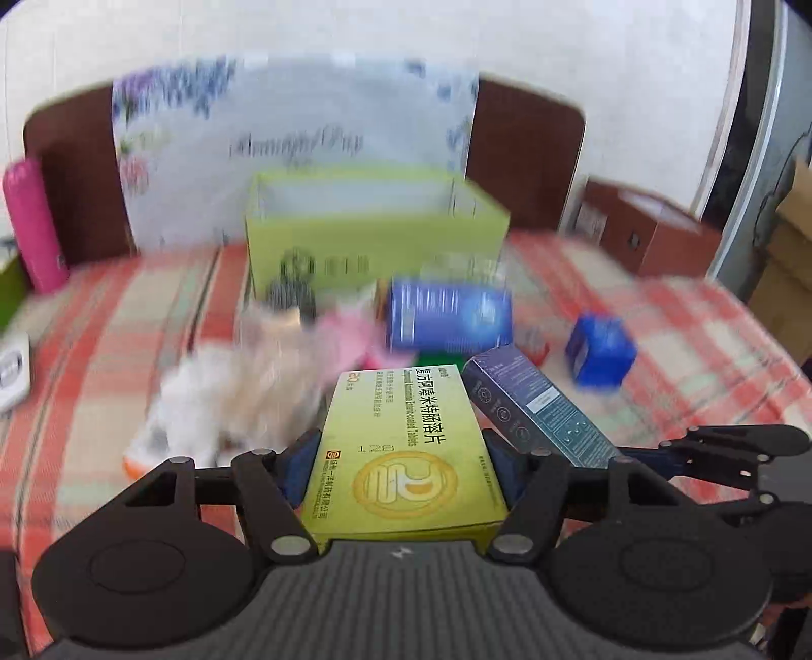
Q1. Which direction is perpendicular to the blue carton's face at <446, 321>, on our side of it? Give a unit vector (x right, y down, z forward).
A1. (0.26, -0.19, -0.95)

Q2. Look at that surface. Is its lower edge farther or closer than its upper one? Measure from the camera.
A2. closer

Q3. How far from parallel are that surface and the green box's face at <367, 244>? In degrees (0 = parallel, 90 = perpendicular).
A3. 53°

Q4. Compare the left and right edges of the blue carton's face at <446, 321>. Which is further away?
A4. right

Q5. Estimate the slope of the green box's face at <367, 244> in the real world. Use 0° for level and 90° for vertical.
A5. 90°

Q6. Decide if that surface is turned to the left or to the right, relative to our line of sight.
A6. right

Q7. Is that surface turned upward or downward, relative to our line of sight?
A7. down

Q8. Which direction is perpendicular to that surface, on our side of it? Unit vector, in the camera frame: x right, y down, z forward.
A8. (0.26, 0.66, -0.70)

